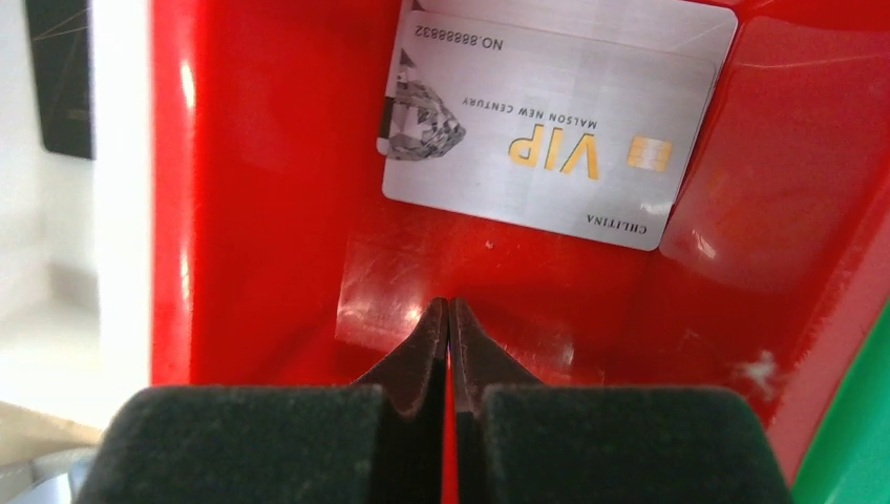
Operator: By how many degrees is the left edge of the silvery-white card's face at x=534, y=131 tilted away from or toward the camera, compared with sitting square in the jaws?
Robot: away by 8°
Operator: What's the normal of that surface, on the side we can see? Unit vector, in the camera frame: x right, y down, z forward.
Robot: (-0.16, 0.29, -0.94)
